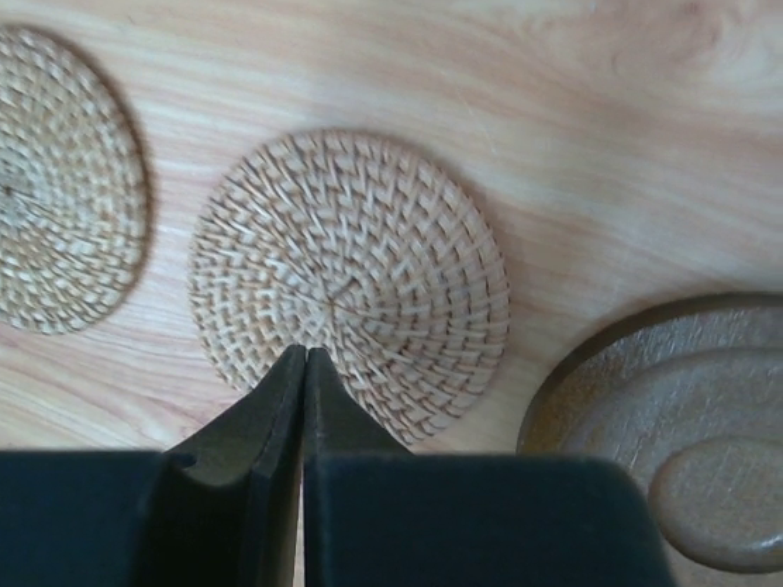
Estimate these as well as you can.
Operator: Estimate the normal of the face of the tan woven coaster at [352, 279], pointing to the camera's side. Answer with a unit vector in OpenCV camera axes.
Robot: [-0.22, 0.27, -0.94]
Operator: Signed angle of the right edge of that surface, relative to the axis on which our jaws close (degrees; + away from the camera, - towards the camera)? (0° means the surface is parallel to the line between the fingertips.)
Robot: -19
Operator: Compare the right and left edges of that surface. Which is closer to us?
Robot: the right edge
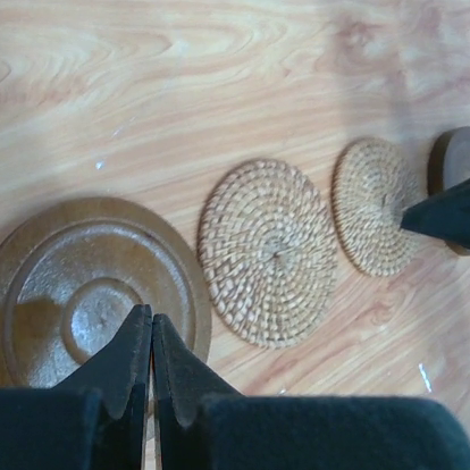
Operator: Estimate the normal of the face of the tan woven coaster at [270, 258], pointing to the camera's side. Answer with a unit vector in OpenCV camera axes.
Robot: [0.66, -0.11, -0.74]
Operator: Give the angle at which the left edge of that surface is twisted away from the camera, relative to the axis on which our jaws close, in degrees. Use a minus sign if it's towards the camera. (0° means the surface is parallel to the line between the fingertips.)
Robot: -31
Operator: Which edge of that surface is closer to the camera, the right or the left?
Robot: the left edge
